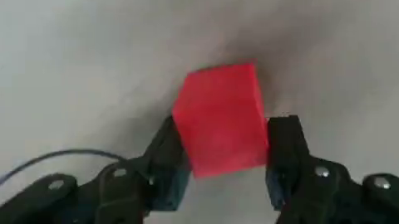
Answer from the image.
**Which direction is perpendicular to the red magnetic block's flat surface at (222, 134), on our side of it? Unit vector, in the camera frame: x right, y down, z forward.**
(-0.15, 0.46, -0.88)

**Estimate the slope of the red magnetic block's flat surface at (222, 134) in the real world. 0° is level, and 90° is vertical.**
6°

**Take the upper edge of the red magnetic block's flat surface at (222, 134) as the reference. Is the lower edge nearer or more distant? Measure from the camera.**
More distant

